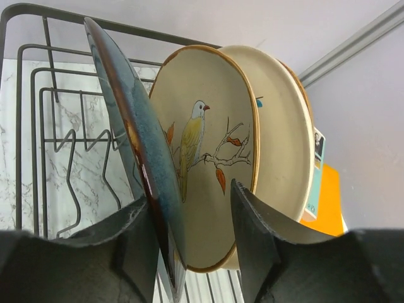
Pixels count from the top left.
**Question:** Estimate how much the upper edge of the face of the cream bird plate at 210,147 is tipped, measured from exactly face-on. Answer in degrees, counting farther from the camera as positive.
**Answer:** 2

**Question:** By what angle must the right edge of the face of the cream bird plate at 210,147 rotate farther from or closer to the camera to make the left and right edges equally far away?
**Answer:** Turn it farther from the camera by 52 deg

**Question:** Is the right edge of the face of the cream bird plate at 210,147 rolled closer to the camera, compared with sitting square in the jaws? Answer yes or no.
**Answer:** Yes

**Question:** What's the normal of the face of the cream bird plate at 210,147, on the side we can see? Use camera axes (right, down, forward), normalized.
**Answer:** (-0.81, -0.01, -0.59)

